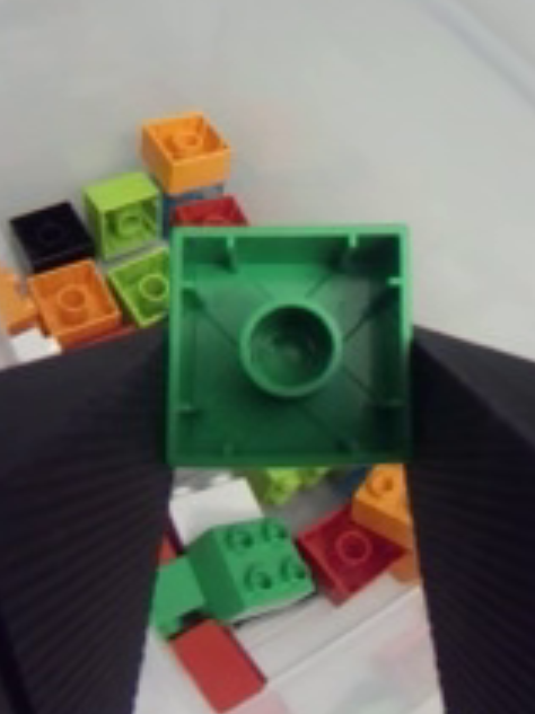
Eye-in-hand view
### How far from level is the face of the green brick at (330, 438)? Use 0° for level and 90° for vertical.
20°

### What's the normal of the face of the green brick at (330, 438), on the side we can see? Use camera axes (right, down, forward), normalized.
(0.01, -0.21, -0.98)

